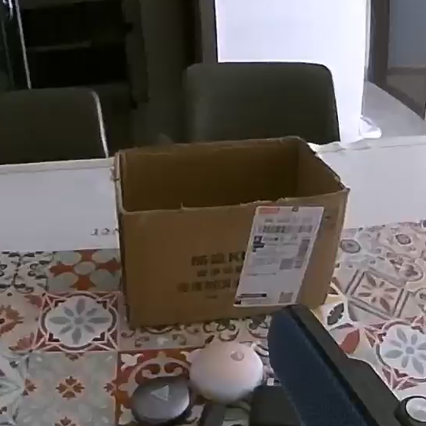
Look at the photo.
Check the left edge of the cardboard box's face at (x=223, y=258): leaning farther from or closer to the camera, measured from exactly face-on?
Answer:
closer
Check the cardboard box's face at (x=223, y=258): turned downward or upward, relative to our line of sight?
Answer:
down
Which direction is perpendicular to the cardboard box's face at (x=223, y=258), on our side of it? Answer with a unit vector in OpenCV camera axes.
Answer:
(0.19, 0.53, -0.83)
